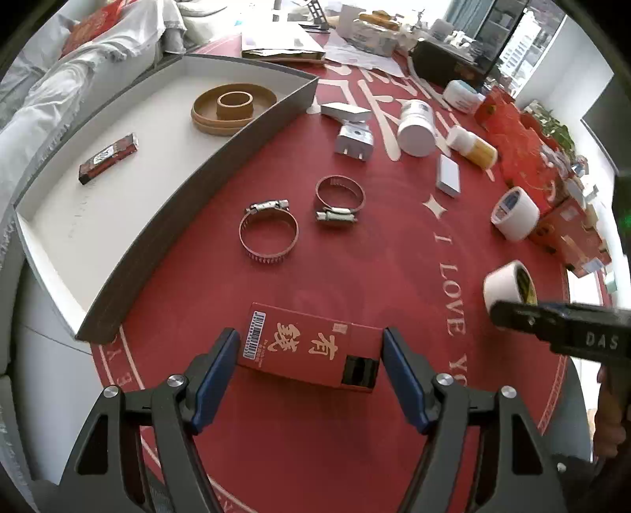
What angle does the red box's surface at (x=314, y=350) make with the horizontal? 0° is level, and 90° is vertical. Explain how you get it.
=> Normal (right, down, forward): [0.01, -0.41, -0.91]
Up: [0.18, -0.40, -0.90]
Result: 10 degrees
